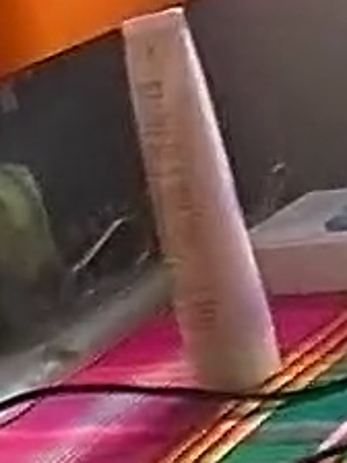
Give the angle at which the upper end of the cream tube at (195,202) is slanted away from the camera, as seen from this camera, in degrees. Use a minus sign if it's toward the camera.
-9
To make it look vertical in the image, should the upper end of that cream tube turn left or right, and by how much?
Turn it right by 14 deg
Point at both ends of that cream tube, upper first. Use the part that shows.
(151,13) and (244,391)
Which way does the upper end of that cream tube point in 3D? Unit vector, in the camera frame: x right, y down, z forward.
(-0.27, -0.95, -0.16)
